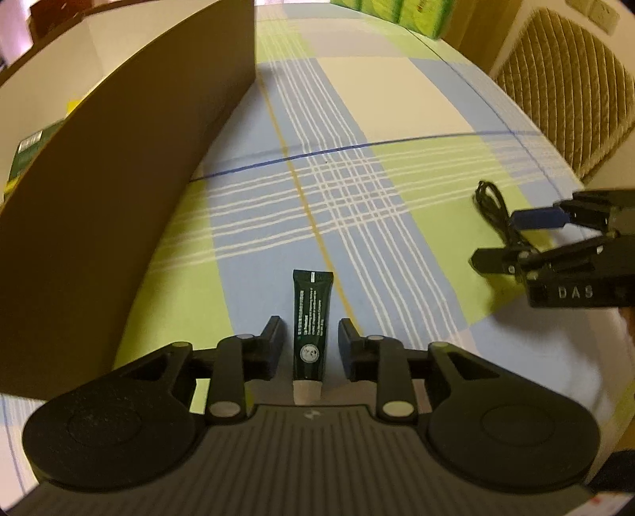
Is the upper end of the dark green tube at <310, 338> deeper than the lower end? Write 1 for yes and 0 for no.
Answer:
1
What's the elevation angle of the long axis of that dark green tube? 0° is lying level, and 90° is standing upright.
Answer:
1 degree
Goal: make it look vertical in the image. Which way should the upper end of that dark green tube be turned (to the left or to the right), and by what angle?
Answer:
Turn it 2 degrees to the left
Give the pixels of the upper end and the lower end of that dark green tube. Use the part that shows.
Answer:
<312, 270> and <308, 404>
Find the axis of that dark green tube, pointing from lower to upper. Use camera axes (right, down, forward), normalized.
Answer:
x=0.02, y=-0.91, z=0.42
